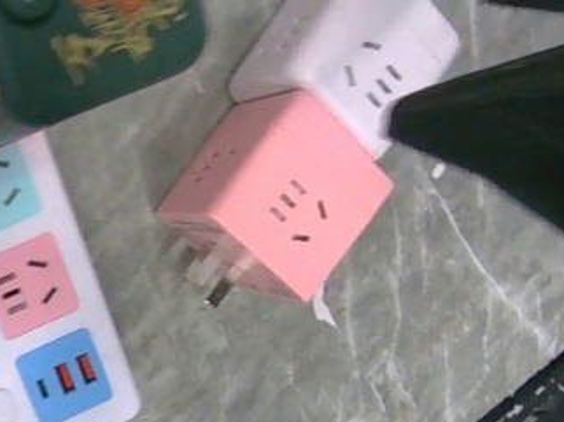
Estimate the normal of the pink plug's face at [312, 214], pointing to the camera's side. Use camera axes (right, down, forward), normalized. [0.51, 0.02, -0.86]
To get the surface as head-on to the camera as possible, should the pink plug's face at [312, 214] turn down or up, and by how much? turn it 2° up
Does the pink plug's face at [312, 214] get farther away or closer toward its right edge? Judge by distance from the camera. farther away
